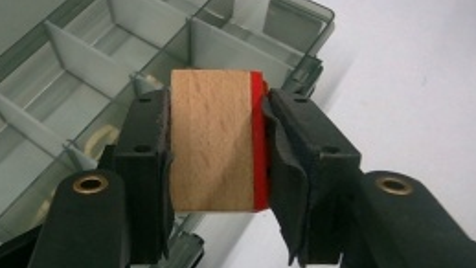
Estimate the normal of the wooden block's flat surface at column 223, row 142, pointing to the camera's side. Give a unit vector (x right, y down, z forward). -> x=0.16, y=-0.21, z=-0.96
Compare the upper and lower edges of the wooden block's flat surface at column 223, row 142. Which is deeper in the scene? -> the upper edge
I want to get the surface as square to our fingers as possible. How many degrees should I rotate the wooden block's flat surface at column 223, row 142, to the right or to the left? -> turn it to the left by 3 degrees
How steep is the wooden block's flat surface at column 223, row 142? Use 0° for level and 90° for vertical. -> 18 degrees
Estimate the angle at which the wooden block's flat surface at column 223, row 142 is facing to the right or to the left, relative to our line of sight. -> to the right by 7 degrees
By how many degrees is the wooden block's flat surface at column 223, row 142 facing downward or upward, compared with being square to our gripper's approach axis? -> upward by 29 degrees
